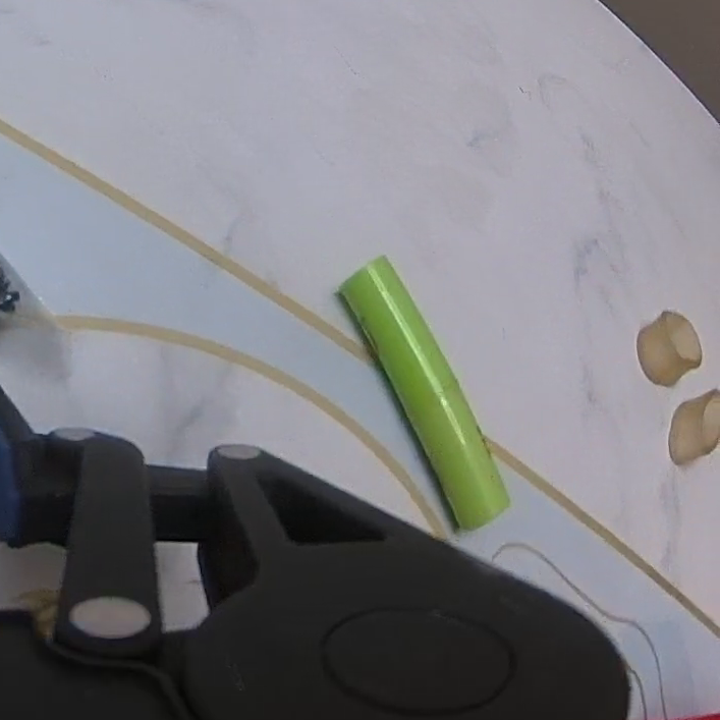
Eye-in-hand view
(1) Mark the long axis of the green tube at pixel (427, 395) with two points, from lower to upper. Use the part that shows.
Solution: (486, 525) and (358, 269)
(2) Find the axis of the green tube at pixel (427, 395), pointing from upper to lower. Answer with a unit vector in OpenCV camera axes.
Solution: x=0.51, y=0.86, z=-0.03
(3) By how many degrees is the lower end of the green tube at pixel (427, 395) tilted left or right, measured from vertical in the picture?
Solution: 26° right
